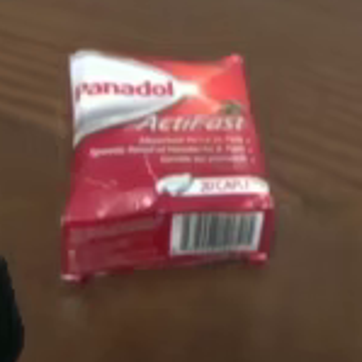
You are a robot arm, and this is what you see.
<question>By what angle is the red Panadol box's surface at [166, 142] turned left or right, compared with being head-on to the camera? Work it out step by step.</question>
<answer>Normal (right, down, forward): [0.08, -0.67, -0.74]
Result: 6° right</answer>
